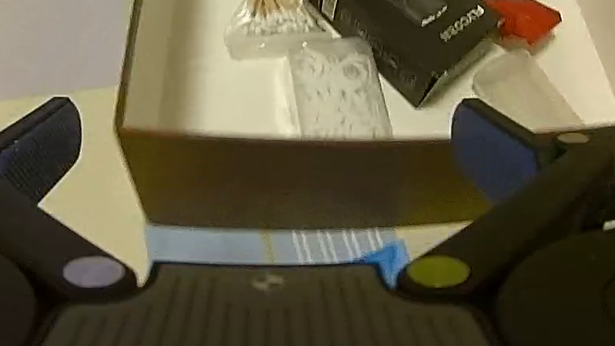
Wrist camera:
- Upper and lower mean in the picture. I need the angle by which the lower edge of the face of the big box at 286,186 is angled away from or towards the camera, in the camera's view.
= 67 degrees away.
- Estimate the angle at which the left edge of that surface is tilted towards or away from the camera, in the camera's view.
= 1 degree towards.
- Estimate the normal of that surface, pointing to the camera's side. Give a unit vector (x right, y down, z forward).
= (0.03, 0.91, -0.40)
